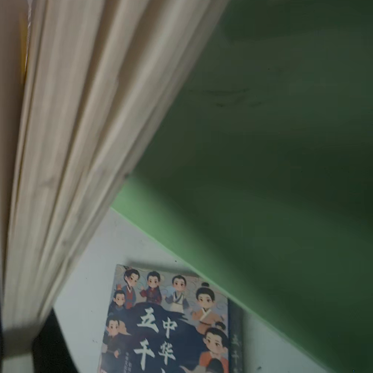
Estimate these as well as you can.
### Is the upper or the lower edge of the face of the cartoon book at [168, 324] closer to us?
The lower edge

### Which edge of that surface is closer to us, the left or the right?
The right edge

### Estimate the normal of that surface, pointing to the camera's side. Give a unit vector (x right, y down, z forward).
x=-0.46, y=-0.47, z=-0.75

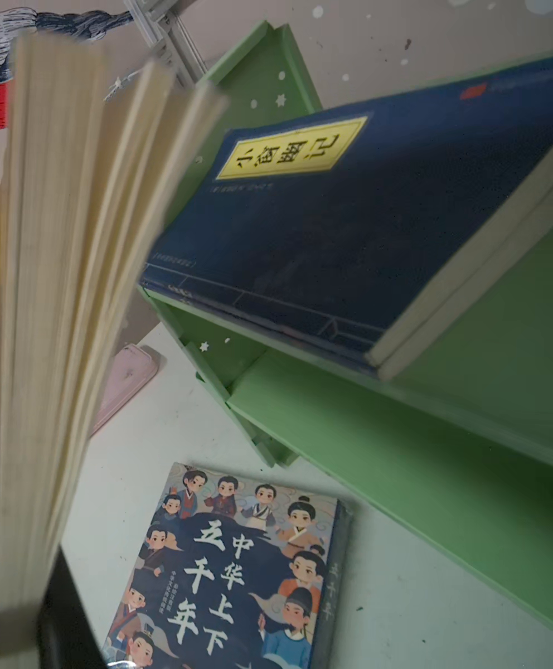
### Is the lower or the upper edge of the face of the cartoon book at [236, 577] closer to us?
The lower edge

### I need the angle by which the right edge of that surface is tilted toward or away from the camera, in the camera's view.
22 deg toward the camera

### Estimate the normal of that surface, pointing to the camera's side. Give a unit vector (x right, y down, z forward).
x=-0.35, y=-0.67, z=-0.66

